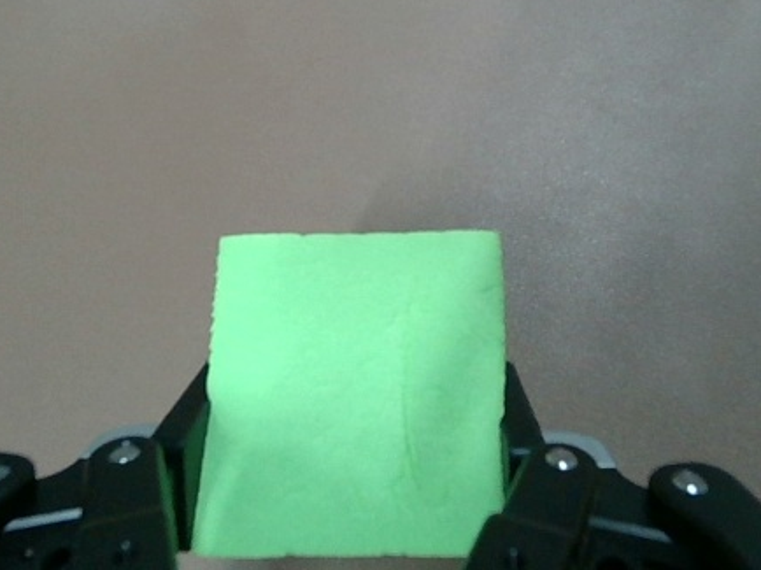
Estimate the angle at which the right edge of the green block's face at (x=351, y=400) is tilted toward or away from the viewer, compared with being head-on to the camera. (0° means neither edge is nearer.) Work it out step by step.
Normal (right, down, forward): [-0.09, -0.24, -0.97]
Result: Toward by 8 degrees

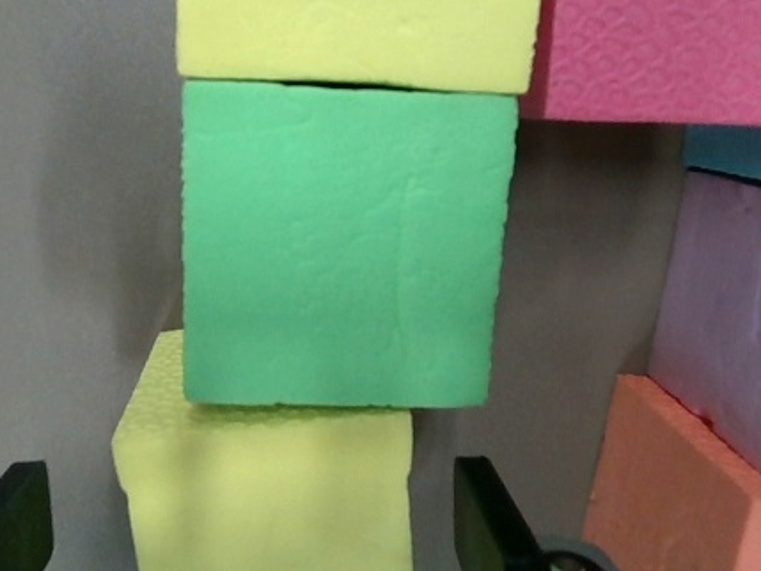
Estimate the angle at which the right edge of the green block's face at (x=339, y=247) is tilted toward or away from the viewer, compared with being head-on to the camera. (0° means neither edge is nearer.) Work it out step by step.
Normal (right, down, forward): [0.14, 0.29, -0.95]
Result: Away by 5 degrees

